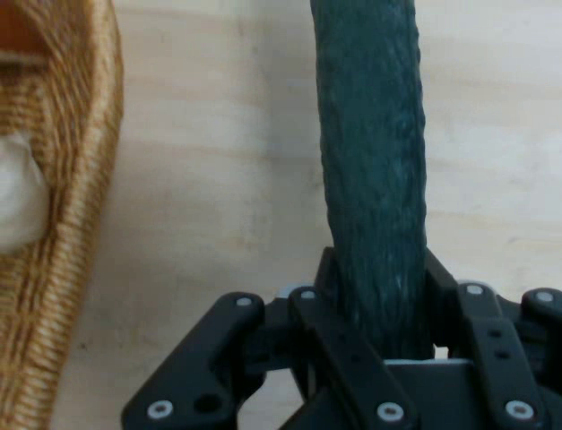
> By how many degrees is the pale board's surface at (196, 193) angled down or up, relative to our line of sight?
16° up.
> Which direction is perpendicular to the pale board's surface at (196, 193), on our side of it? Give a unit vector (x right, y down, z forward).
[0.06, -0.24, -0.97]
